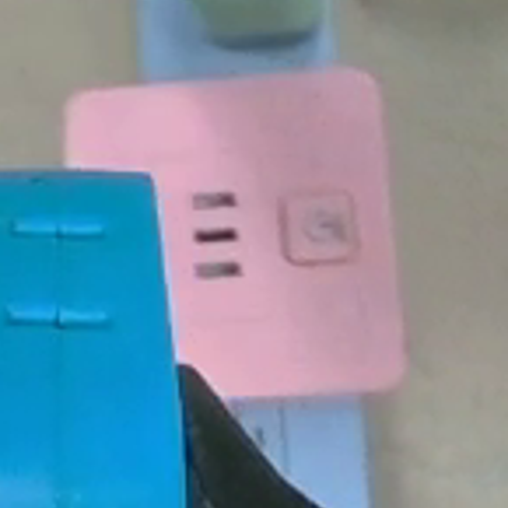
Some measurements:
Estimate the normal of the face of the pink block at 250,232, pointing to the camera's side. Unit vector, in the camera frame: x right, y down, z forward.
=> x=-0.05, y=-0.11, z=-0.99
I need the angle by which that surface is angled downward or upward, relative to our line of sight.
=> Up by 7°.
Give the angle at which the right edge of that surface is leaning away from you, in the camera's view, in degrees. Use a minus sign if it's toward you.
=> -3
